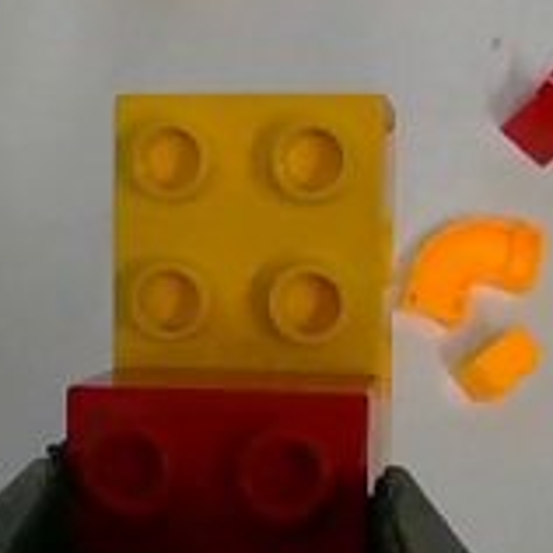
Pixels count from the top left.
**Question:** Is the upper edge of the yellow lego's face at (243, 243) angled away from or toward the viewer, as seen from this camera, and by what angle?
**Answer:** away by 3 degrees

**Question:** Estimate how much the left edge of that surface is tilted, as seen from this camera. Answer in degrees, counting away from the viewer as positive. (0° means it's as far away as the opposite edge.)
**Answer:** 8

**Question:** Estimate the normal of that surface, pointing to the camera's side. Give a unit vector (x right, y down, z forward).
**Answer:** x=-0.12, y=-0.04, z=-0.99

